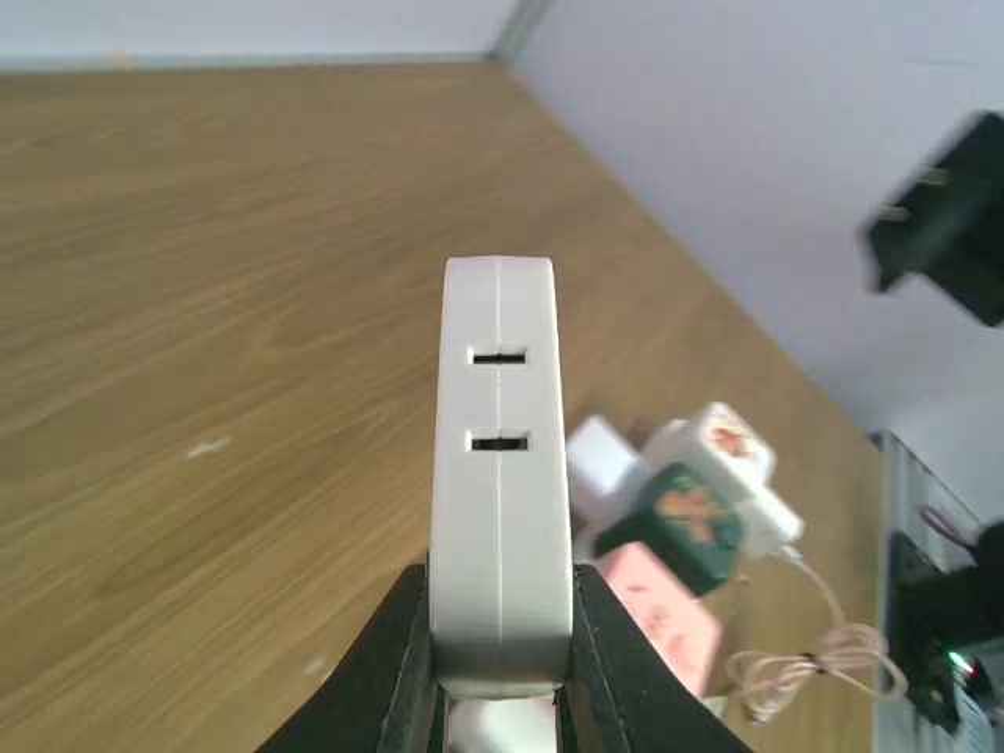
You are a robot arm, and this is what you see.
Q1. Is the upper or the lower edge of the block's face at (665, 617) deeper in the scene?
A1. Upper.

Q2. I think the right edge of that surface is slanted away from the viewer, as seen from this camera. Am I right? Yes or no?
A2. Yes.

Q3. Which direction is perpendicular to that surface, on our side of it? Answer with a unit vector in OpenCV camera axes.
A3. (0.52, -0.58, -0.62)

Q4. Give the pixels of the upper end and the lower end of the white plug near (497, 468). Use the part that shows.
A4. (501, 257) and (492, 697)

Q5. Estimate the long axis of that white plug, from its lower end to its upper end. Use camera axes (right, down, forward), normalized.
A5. (0.02, -0.90, 0.44)

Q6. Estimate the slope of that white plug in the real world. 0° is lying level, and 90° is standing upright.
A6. 13 degrees.

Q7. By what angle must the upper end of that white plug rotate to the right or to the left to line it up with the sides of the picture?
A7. Turn it left by 1 degree.

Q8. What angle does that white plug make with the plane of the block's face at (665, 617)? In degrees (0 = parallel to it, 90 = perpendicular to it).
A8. 15 degrees.

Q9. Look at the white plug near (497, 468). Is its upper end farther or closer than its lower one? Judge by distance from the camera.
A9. Farther.

